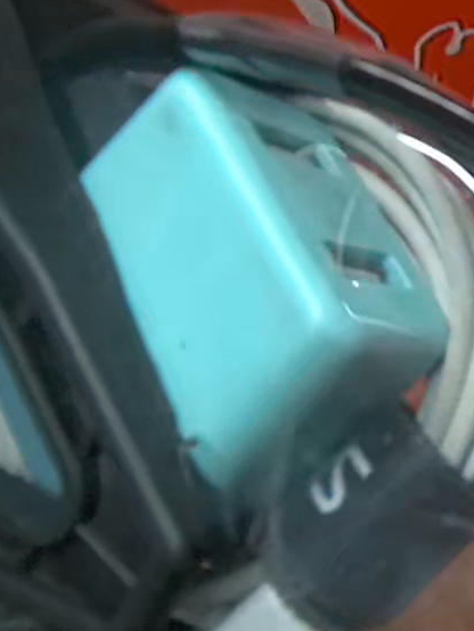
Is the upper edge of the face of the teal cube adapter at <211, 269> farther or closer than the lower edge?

Farther.

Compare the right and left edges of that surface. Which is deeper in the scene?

The left edge.

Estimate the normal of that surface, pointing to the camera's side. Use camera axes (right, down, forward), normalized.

(-0.68, -0.10, -0.73)

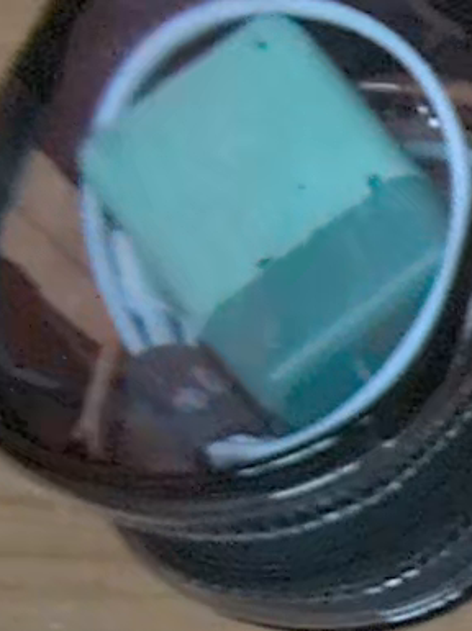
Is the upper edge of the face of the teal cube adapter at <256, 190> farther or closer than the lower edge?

Farther.

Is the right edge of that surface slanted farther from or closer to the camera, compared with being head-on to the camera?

Closer.

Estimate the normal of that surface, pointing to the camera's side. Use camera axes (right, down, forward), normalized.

(-0.55, -0.45, -0.70)

